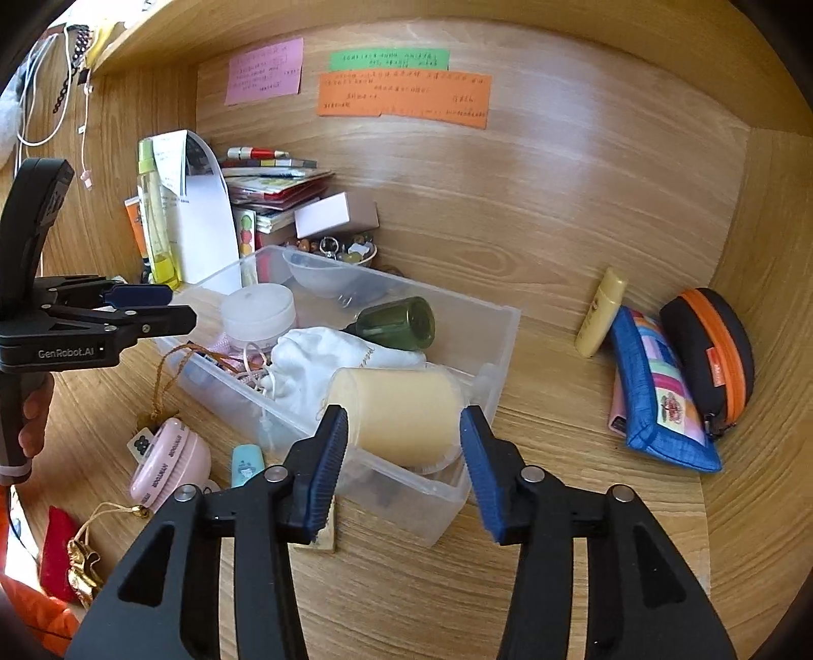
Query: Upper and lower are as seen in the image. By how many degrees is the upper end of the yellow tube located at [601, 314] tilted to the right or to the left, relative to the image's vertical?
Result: Right by 24 deg
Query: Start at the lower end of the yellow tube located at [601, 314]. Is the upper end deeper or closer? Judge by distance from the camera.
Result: Closer
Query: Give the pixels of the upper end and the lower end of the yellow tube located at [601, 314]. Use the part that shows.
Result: [618, 270] and [581, 356]
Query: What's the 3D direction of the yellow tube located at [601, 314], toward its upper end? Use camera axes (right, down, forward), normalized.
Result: x=0.07, y=-0.80, z=-0.60
